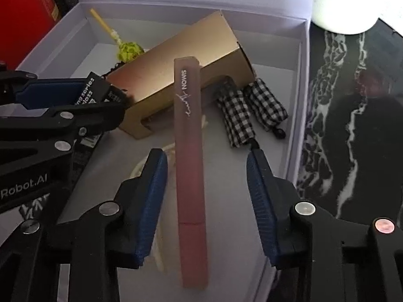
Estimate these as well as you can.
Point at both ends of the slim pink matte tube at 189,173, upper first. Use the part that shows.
186,57 and 195,288
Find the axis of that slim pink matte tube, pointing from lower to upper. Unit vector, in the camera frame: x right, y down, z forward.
x=-0.04, y=-1.00, z=0.03
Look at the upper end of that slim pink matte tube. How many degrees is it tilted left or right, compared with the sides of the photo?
Left by 2 degrees
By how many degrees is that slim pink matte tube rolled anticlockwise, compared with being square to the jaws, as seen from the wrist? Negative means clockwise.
3
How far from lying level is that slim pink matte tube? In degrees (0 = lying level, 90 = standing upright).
26 degrees
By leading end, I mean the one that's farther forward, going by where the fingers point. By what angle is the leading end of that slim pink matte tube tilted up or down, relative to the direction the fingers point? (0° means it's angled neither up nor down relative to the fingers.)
Up by 59 degrees
